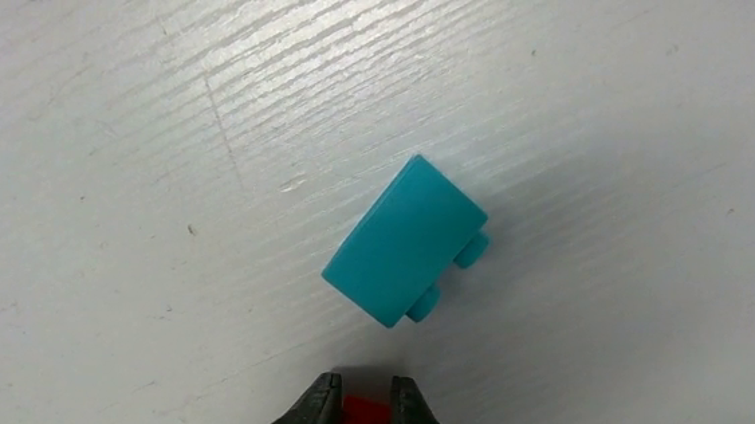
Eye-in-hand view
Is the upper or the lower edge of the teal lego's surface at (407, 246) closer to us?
Upper.
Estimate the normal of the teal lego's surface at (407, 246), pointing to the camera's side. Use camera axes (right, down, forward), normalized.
(-0.06, 0.13, -0.99)
